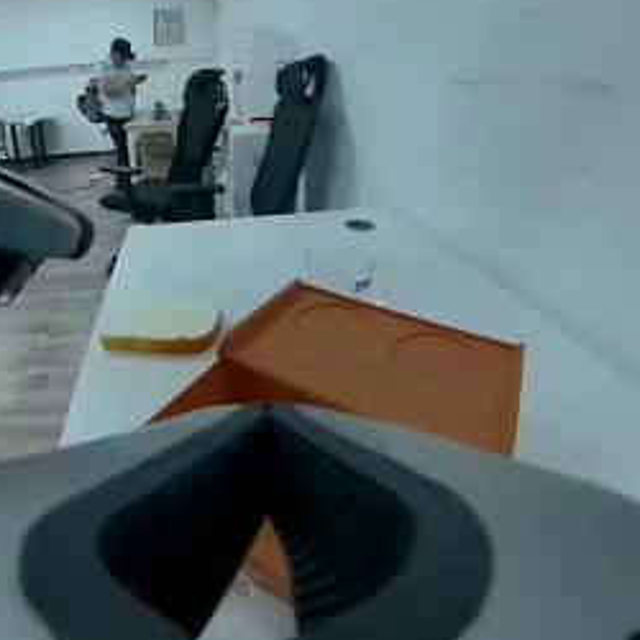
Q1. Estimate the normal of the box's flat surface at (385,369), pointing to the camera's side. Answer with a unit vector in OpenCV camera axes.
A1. [0.05, -0.81, -0.58]

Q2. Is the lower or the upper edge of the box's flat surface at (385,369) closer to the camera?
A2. Lower.

